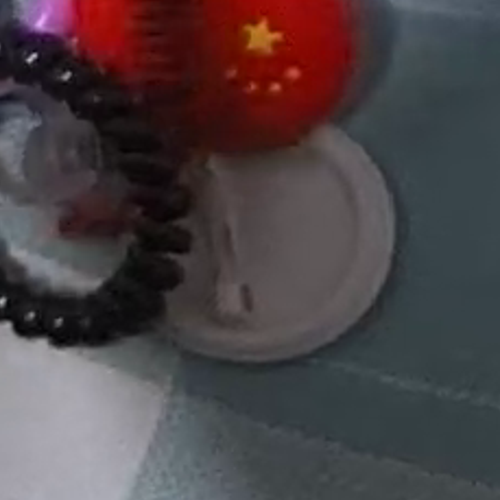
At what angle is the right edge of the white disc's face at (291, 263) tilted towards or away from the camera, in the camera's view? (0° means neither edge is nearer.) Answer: 20° towards
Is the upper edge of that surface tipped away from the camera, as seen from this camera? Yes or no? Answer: yes
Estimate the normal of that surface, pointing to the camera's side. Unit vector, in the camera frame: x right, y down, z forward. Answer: x=-0.35, y=-0.23, z=-0.91
